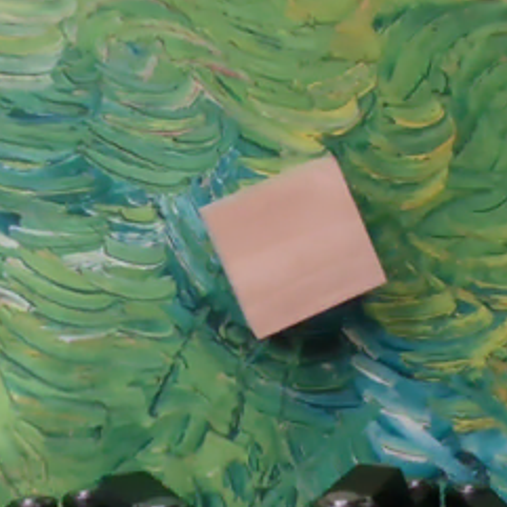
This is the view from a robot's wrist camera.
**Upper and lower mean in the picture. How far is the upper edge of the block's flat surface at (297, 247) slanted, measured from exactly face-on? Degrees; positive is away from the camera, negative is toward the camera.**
-1

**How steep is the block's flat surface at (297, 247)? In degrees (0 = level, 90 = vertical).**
1 deg

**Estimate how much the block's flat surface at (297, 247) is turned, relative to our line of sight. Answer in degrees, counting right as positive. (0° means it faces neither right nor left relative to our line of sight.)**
7

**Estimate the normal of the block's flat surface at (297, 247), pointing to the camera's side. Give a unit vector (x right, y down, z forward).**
x=0.08, y=0.03, z=-1.00

